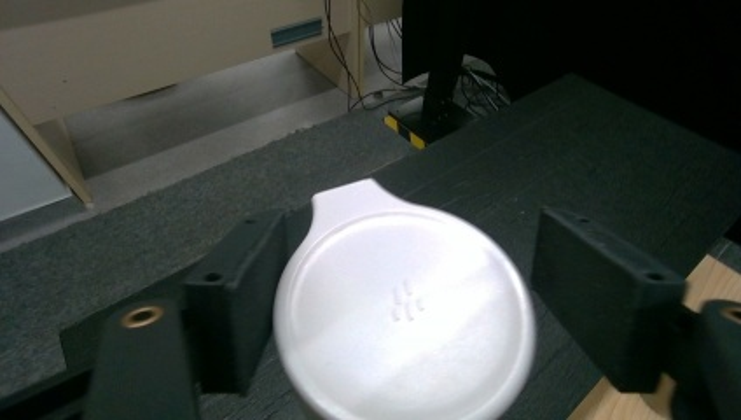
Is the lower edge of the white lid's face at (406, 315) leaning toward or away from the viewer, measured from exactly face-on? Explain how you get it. Normal (right, down, forward): (-0.02, -0.55, -0.83)
Result: toward
